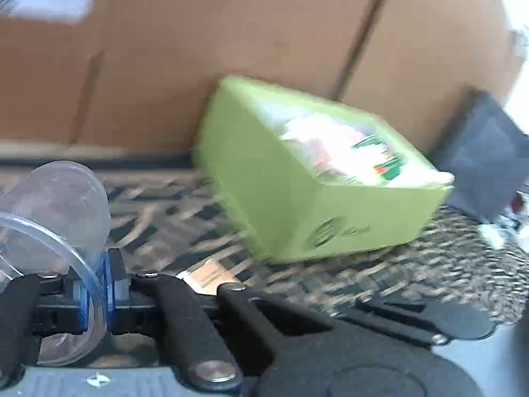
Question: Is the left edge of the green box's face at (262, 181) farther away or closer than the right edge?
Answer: Farther away.

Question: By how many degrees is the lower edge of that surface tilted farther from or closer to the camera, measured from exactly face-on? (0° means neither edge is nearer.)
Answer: 2 deg closer.

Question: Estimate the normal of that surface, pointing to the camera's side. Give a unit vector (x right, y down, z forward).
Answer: (-0.72, 0.00, -0.70)

